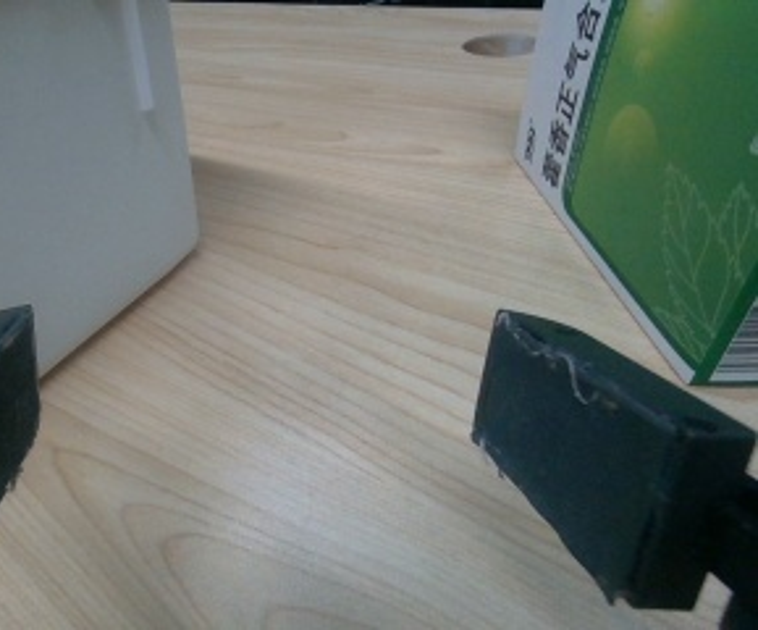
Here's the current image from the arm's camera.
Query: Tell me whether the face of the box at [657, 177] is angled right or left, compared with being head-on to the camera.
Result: left
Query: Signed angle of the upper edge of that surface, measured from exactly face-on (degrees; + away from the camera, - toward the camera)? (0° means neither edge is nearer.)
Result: -3
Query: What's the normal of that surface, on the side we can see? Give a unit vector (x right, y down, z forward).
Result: [-0.99, 0.06, -0.13]
